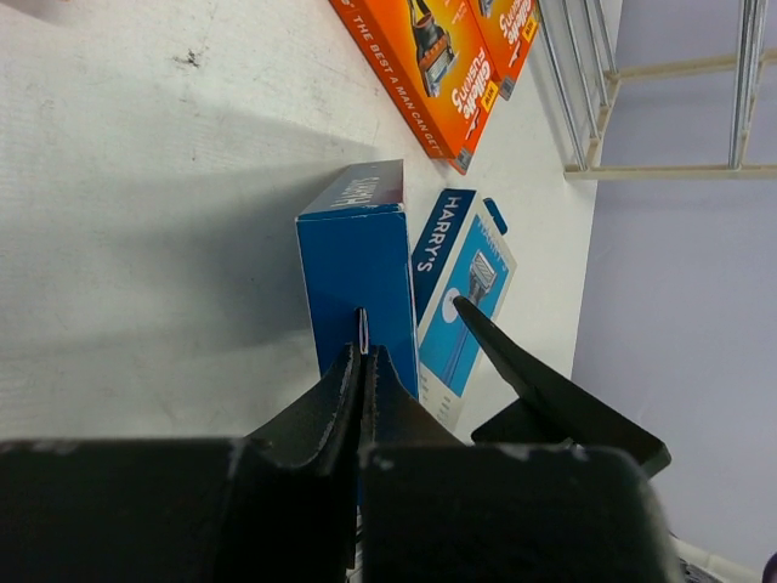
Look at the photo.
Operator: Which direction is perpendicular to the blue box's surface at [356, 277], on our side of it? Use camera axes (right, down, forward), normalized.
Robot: (0.00, 0.32, -0.95)
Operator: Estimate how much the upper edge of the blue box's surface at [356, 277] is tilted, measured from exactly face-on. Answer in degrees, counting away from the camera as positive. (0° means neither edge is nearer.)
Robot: -17
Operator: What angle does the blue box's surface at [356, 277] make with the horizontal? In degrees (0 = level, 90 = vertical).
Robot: 52°.
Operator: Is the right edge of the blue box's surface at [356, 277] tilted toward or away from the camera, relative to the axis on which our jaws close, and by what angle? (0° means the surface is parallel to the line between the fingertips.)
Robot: Away by 1°.
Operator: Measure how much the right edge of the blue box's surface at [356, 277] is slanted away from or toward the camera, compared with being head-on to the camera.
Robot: Toward by 4°.
